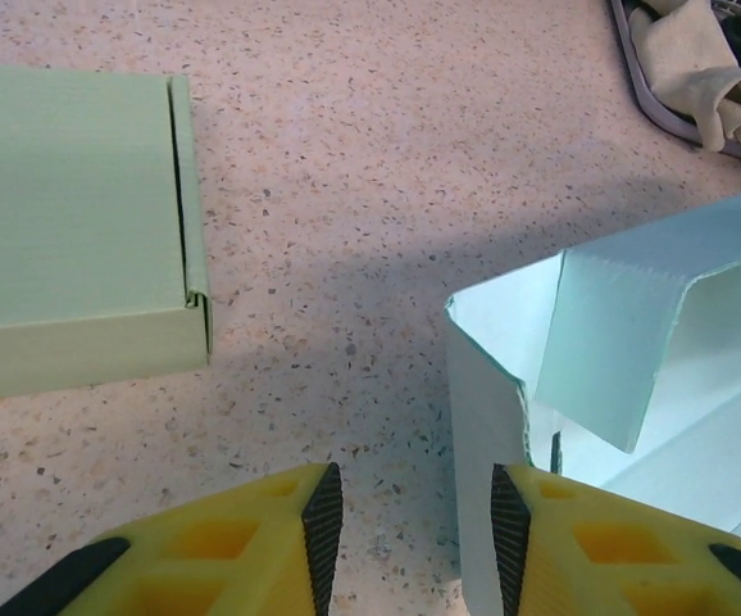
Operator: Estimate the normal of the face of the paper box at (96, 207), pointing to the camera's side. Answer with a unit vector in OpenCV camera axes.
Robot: x=0.22, y=-0.50, z=-0.84
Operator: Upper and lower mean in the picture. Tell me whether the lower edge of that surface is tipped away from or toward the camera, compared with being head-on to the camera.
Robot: Toward
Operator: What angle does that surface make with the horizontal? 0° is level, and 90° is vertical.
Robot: 1 deg
